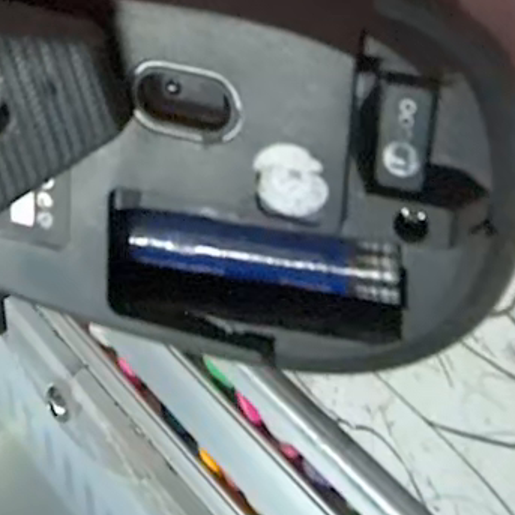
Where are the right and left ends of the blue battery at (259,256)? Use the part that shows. (403,278) and (120,234)
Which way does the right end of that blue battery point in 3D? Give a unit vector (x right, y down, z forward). x=0.99, y=0.12, z=-0.05
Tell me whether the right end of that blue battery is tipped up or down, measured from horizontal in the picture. Down.
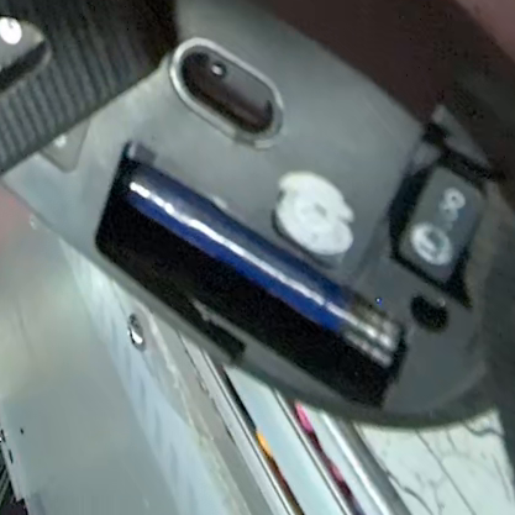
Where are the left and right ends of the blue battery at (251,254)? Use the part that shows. (122,170) and (398,350)
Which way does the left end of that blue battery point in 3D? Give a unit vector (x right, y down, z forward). x=-0.89, y=-0.45, z=-0.04
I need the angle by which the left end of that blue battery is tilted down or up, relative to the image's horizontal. 33° up.
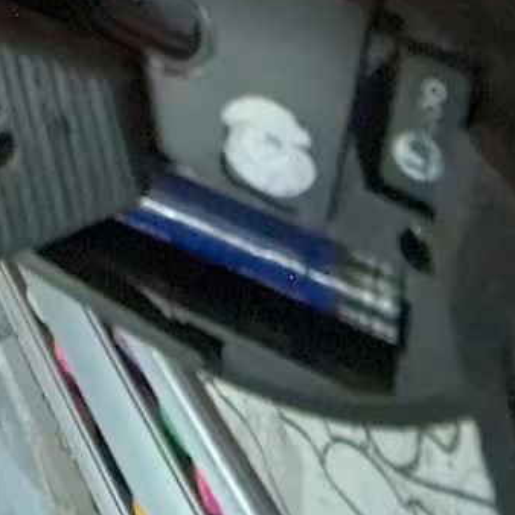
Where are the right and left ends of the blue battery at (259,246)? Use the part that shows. (403,313) and (129,186)
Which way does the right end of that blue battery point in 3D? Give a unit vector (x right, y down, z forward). x=0.95, y=0.31, z=0.01
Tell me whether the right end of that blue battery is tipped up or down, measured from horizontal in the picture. Down.
